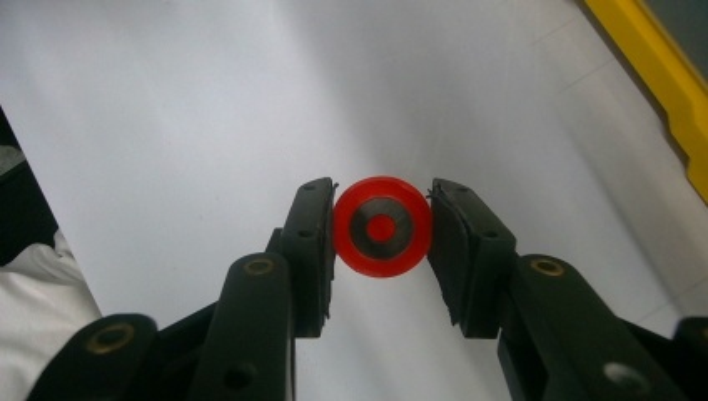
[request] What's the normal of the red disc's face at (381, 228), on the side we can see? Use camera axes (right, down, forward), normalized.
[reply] [-0.02, 0.16, -0.99]
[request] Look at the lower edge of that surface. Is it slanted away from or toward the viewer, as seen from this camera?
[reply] Away from the viewer
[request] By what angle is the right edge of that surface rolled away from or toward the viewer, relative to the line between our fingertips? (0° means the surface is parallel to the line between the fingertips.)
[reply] 1° toward the viewer
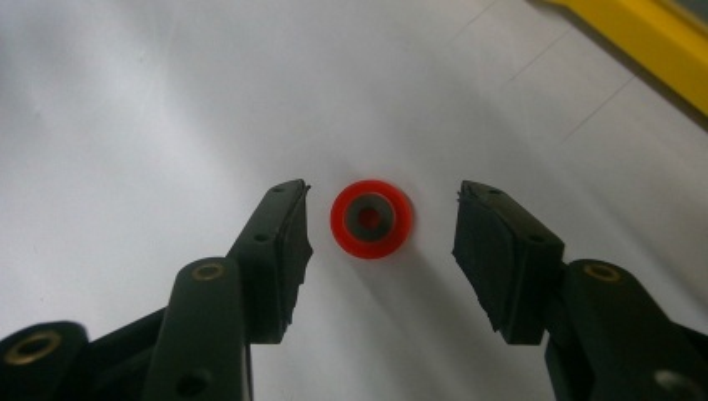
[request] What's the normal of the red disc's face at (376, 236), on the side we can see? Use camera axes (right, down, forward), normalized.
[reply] [-0.07, -0.22, -0.97]
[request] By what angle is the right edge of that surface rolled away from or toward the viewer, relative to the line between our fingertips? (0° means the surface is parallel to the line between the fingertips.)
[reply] 5° toward the viewer
